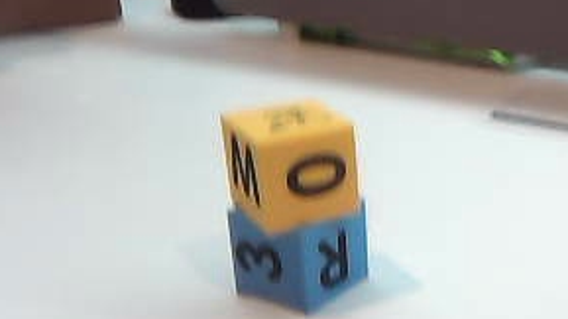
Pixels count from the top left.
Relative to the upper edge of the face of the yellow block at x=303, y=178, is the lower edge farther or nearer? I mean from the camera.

farther

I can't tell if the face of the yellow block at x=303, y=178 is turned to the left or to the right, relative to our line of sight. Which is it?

right

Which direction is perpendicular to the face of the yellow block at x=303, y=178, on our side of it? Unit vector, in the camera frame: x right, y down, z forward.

[0.40, 0.35, -0.85]

